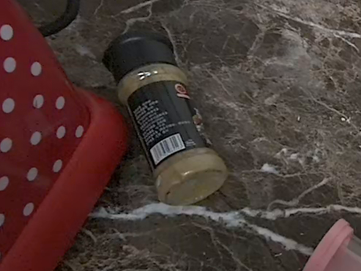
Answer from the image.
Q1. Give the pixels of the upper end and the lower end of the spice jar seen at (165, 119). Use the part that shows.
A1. (129, 31) and (199, 200)

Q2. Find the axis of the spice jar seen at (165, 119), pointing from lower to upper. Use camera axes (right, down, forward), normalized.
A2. x=-0.32, y=-0.81, z=0.48

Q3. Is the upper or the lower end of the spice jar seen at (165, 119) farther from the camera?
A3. The upper end

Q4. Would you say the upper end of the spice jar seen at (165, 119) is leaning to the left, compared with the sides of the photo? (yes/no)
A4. Yes

